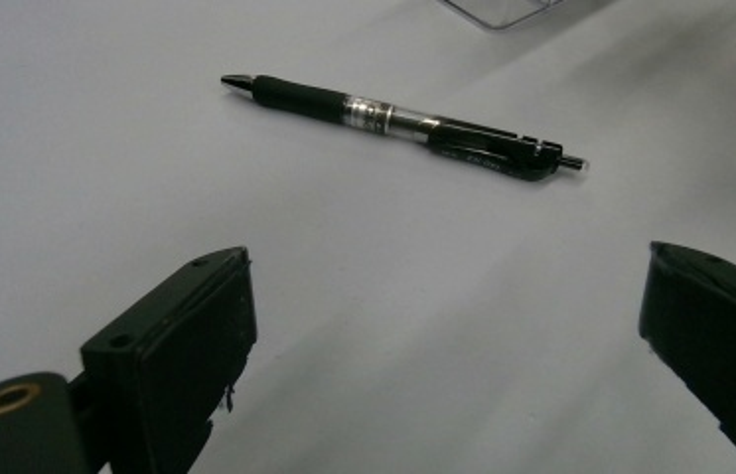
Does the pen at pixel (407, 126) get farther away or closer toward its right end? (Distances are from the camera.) Closer
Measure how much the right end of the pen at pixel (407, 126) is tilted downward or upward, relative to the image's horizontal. Downward by 15 degrees
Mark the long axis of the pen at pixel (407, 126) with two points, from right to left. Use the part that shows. (585, 172) and (221, 78)
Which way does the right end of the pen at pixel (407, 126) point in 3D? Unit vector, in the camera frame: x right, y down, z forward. [0.94, 0.28, -0.20]
